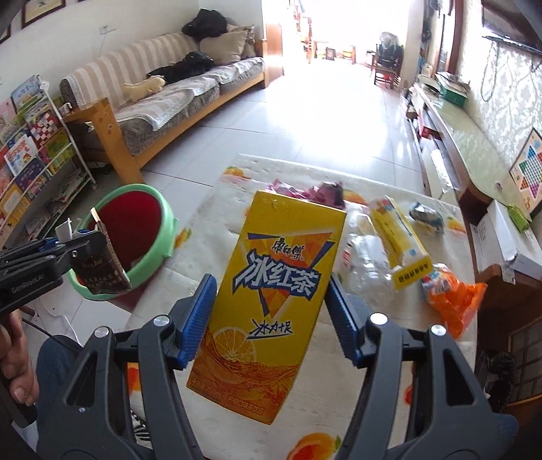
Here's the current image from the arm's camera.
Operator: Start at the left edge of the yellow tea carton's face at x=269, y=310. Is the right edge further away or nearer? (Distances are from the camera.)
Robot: nearer
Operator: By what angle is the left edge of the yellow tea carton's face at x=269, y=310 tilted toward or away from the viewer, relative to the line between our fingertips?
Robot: 11 deg away
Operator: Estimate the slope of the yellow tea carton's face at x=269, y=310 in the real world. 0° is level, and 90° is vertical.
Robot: 18 deg
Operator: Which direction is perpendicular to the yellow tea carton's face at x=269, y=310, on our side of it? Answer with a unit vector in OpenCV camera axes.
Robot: (-0.19, -0.35, -0.92)
